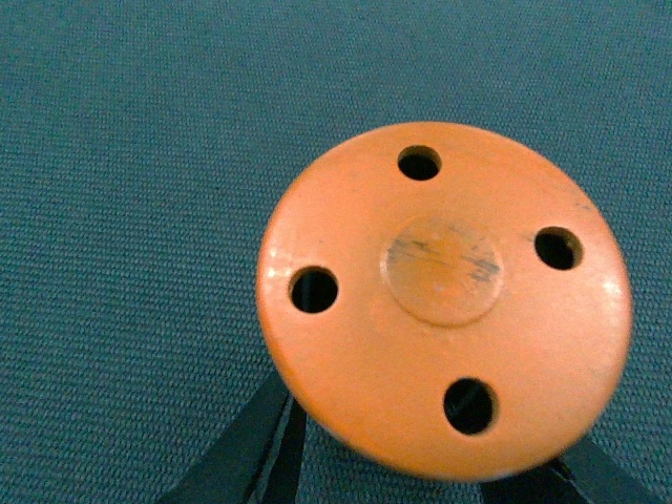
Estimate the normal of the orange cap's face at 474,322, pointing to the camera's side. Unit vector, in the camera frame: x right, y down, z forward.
x=-0.01, y=-0.23, z=-0.97
